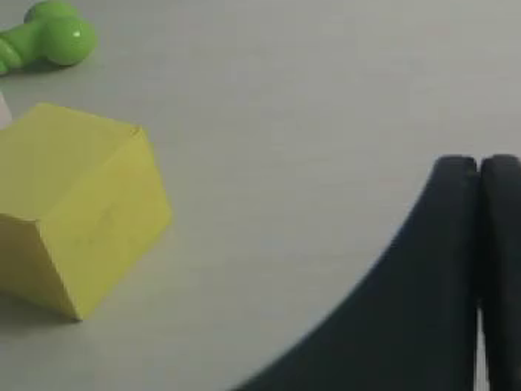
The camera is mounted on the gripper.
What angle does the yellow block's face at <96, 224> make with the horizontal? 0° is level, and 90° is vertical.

90°

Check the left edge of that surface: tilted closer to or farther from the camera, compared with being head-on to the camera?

closer to the camera

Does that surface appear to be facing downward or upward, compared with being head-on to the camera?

downward

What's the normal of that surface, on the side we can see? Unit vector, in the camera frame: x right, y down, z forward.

x=0.83, y=0.25, z=-0.49

